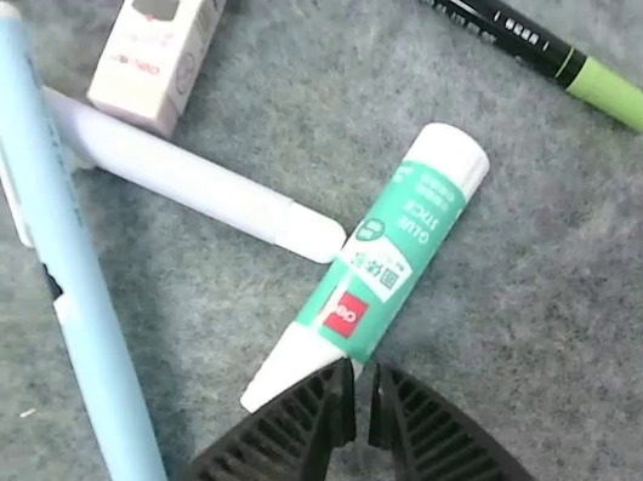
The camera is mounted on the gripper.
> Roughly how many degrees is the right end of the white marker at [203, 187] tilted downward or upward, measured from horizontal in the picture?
down by 24°
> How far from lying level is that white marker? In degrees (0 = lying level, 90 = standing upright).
2°
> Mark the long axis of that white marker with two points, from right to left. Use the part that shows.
[341, 248] and [35, 111]
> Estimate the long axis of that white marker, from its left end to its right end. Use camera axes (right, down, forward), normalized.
(0.91, 0.41, -0.05)
